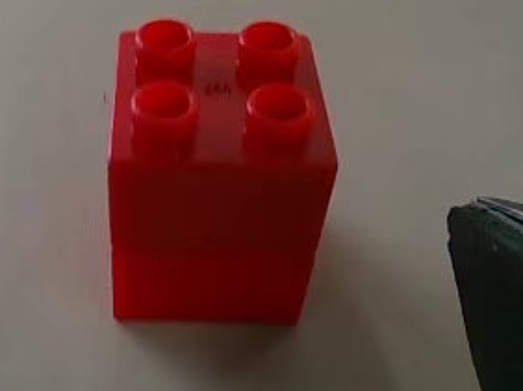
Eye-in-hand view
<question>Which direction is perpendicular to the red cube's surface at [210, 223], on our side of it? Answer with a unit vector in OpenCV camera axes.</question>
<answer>(0.07, 0.69, -0.72)</answer>
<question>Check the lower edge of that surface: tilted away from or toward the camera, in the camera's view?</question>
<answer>Away.</answer>
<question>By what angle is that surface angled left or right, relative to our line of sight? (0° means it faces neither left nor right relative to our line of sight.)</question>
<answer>2 degrees right.</answer>
